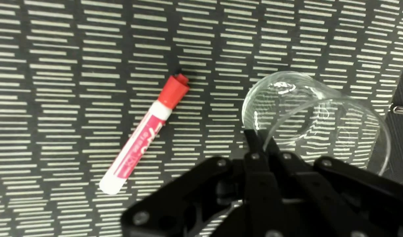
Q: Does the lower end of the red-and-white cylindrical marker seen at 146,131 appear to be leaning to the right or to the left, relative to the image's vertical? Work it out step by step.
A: Ends: lower 104,192; upper 183,75
Result: Left.
